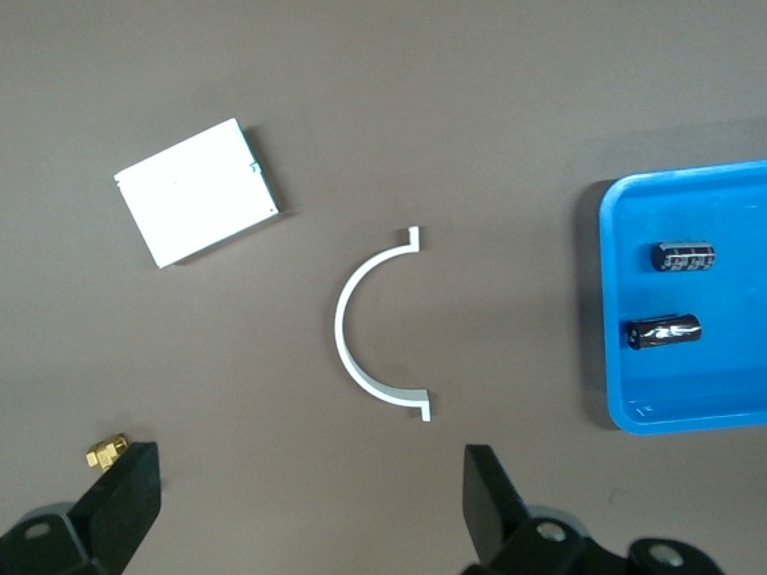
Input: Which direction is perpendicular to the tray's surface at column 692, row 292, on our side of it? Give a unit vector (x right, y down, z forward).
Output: (0.06, 0.14, -0.99)
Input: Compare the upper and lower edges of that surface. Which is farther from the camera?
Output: the lower edge
